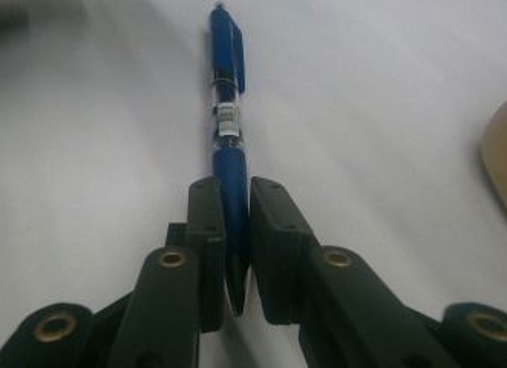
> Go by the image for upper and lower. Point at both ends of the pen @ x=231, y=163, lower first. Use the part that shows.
x=238, y=315 and x=223, y=3
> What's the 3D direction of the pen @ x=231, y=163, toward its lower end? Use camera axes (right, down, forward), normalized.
[0.08, 0.84, -0.53]
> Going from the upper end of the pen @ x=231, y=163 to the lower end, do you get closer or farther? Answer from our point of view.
closer
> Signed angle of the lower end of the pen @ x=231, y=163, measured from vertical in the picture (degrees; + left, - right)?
-3
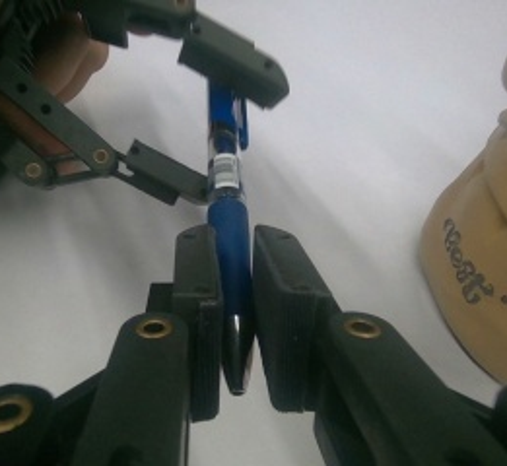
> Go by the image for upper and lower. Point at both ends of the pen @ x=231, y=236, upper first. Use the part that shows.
x=218, y=81 and x=243, y=393
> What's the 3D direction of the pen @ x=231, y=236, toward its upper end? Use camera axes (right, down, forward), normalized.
[-0.09, -0.77, 0.64]
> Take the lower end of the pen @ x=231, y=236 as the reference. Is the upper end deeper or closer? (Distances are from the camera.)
deeper
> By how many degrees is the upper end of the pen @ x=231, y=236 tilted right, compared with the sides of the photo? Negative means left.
-5
